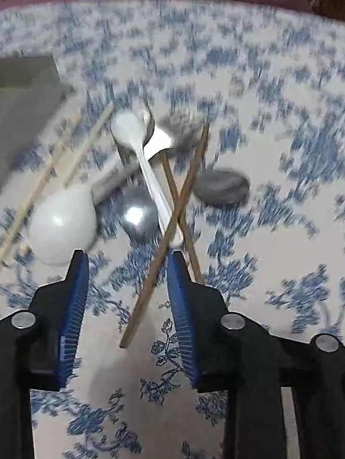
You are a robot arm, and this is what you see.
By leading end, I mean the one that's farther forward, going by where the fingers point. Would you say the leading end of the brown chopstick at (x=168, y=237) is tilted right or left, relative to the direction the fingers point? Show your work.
Ends: upper (x=209, y=123); lower (x=121, y=347)
Axis, lower to upper (right, down, forward): [0.31, -0.82, 0.49]
Fingers: [-0.13, -0.39, 0.91]
Result: Right.
